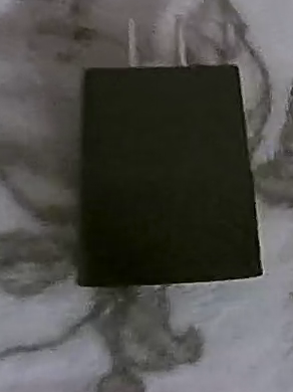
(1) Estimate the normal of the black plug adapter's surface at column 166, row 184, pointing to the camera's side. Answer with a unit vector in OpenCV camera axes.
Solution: (0.08, -0.04, -1.00)
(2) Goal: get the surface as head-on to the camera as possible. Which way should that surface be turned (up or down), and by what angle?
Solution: Turn it 3 degrees down
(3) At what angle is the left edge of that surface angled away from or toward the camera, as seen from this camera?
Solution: 7 degrees toward
